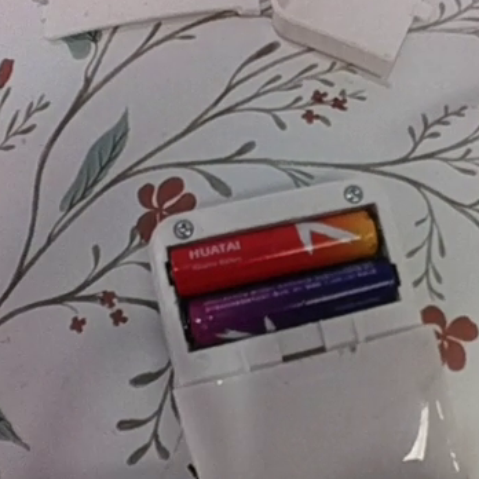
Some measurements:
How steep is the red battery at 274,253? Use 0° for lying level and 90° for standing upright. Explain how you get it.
Ends: left 170,277; right 377,229
Axis, right to left (right, down, forward): (-0.98, 0.22, -0.02)
Up: (-0.04, -0.19, -0.98)
Result: 1°

